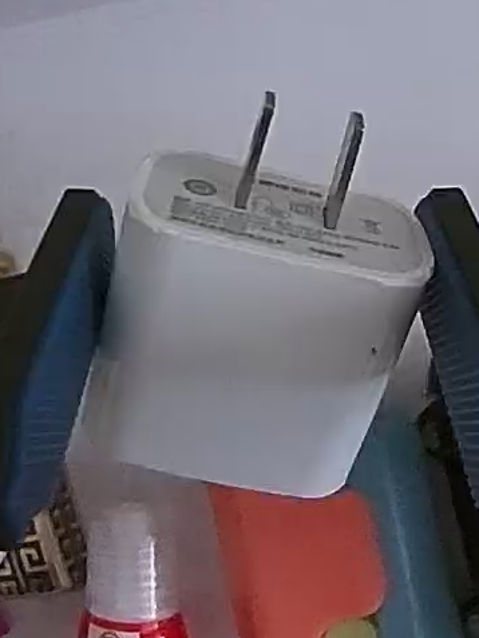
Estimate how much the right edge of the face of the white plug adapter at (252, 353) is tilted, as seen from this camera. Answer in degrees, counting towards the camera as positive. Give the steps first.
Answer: Normal (right, down, forward): x=-0.07, y=0.60, z=-0.80
Result: 4
